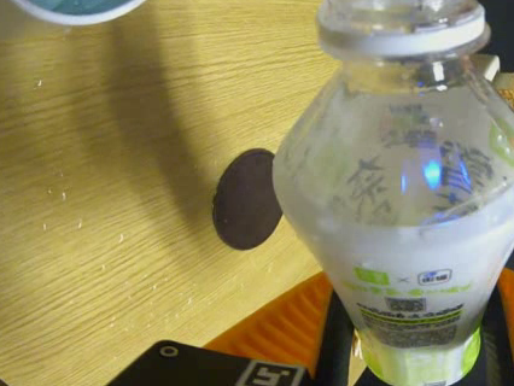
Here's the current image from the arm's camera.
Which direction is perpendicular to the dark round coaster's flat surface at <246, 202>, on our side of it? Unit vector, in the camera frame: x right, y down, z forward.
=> [0.73, 0.17, -0.66]
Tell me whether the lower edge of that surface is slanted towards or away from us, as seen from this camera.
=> Away.
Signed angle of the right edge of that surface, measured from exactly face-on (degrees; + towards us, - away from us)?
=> -47
